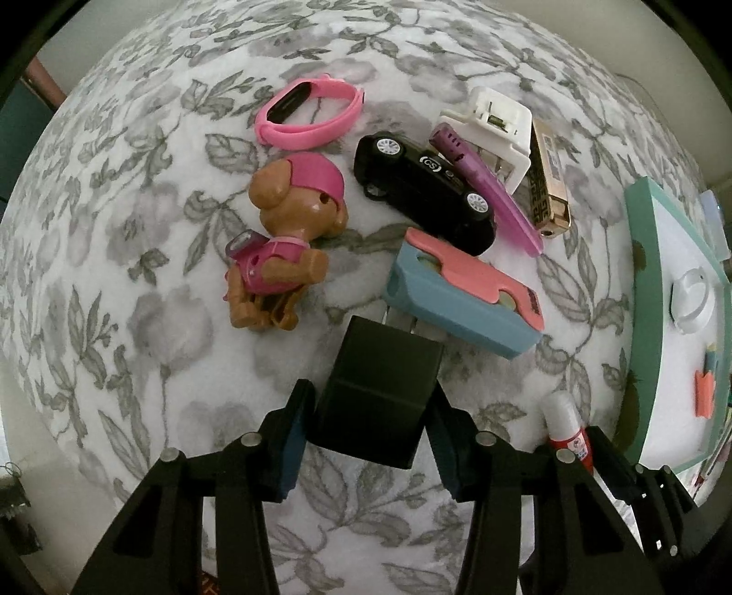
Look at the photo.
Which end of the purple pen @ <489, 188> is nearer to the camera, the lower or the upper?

Upper

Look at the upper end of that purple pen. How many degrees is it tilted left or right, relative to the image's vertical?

38 degrees left

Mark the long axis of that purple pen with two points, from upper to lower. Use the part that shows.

<436, 126> and <536, 256>

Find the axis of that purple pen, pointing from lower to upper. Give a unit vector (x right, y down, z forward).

x=-0.74, y=-0.55, z=-0.39

